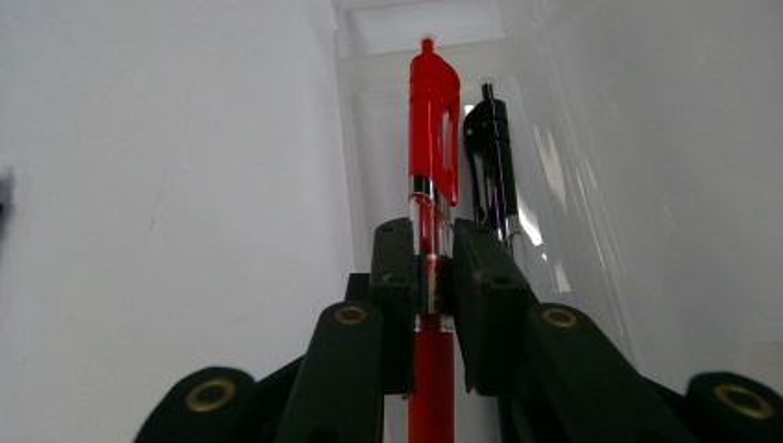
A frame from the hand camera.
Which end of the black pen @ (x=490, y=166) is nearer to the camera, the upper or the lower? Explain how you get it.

Ends: upper (x=484, y=84); lower (x=495, y=245)
Axis, lower to upper (right, down, forward): x=-0.01, y=-0.97, z=0.23
Result: Lower.

